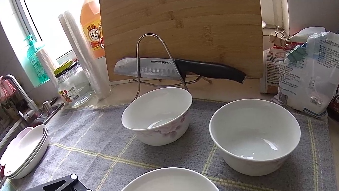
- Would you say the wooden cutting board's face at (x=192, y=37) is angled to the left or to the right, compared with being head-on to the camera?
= Left
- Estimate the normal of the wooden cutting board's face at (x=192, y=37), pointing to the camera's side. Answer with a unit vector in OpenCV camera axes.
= [-0.47, 0.22, -0.85]
